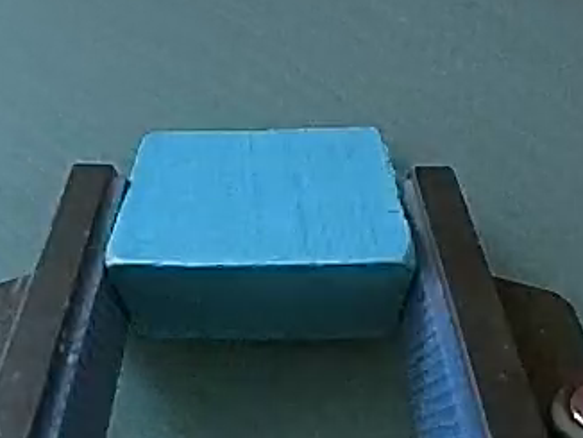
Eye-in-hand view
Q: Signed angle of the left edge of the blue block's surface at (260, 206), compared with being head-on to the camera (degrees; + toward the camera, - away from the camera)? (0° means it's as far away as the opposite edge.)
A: 0
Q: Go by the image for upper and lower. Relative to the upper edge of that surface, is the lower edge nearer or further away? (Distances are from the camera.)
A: Nearer.
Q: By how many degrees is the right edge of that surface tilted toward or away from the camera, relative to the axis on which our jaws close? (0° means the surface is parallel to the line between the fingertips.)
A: 0 degrees.
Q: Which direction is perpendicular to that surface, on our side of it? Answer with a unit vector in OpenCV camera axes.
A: [0.02, -0.80, -0.60]
